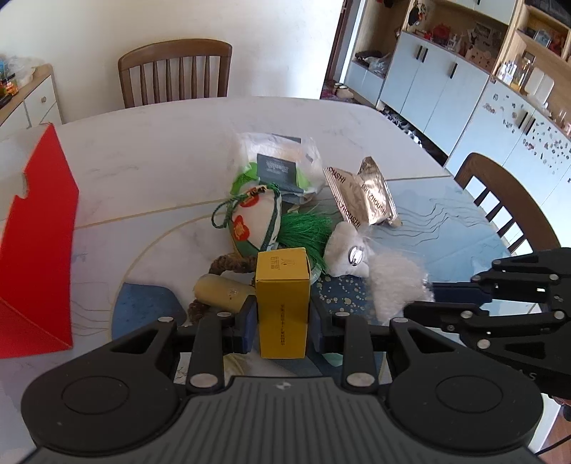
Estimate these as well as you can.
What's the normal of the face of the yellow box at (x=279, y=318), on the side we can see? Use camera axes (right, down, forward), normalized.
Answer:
[-0.02, 0.40, -0.92]
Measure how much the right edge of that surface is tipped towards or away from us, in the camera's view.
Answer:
3 deg towards
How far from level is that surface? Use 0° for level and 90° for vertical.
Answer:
64 deg
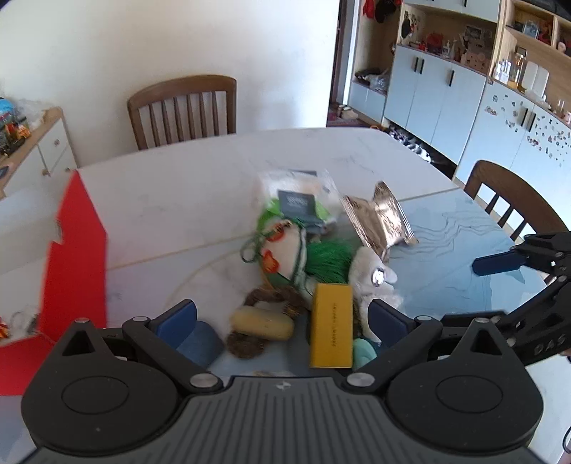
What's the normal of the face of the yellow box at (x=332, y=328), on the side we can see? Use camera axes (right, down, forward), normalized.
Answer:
[0.05, -0.48, -0.87]
